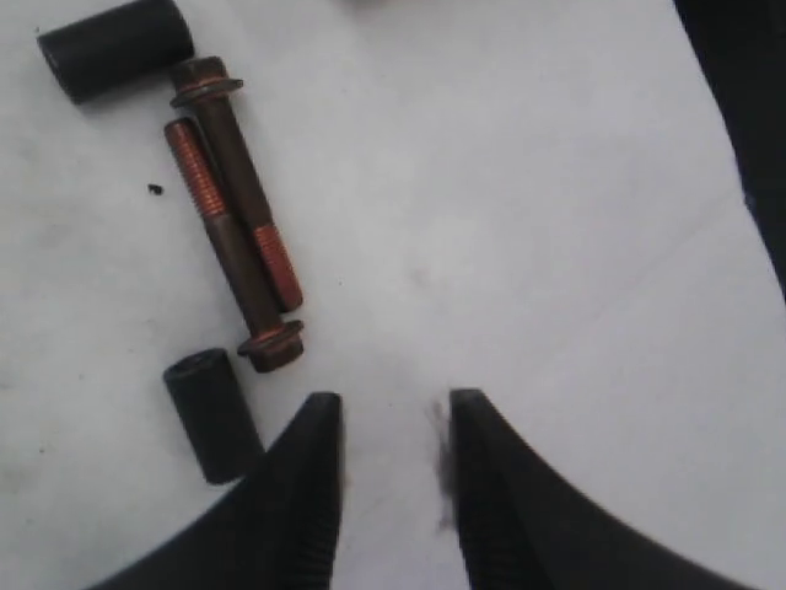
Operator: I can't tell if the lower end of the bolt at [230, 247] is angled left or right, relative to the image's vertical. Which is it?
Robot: Right.
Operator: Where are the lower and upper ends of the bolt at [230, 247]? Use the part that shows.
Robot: [283, 366] and [173, 121]
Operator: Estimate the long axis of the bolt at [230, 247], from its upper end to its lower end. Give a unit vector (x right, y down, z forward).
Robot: x=0.37, y=0.91, z=0.18
